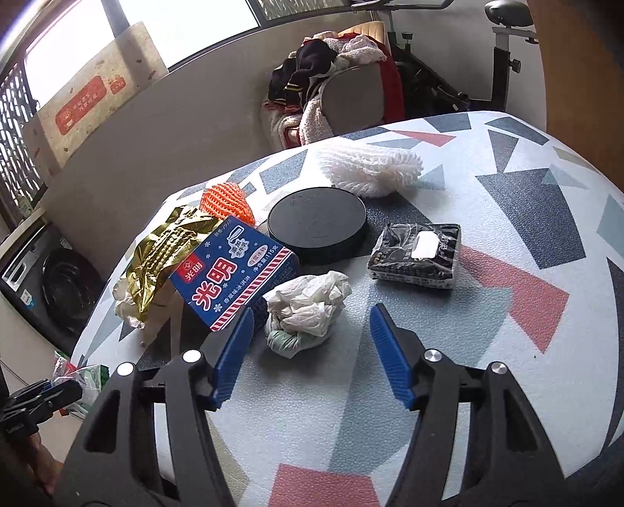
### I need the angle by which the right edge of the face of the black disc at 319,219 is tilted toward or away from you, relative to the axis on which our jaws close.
Toward by 6 deg.

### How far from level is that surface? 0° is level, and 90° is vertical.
15 deg.

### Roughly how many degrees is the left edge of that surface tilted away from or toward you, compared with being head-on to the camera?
Away by 8 deg.

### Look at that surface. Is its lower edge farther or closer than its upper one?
Closer.

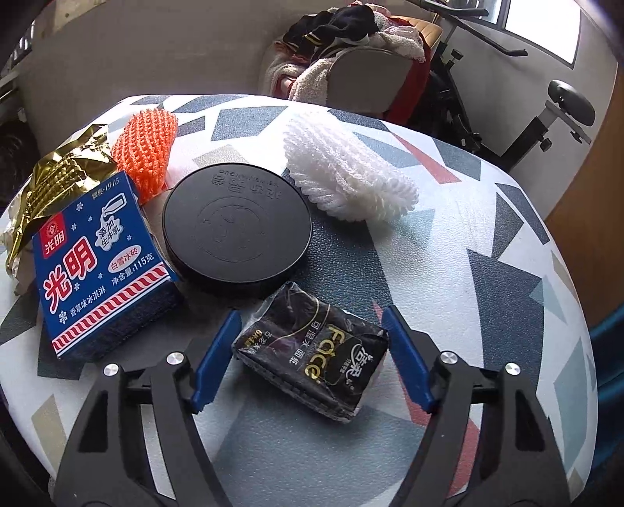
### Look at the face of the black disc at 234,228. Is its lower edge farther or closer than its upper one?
Closer.

